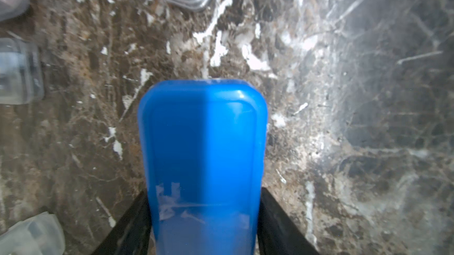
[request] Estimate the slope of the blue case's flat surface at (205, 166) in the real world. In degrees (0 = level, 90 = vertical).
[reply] 14 deg
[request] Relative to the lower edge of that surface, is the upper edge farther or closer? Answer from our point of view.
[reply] closer
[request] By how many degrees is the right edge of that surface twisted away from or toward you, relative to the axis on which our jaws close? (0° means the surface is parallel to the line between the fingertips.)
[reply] 0 deg
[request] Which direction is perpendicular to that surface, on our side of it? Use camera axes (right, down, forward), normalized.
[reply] (0.13, 0.41, -0.90)
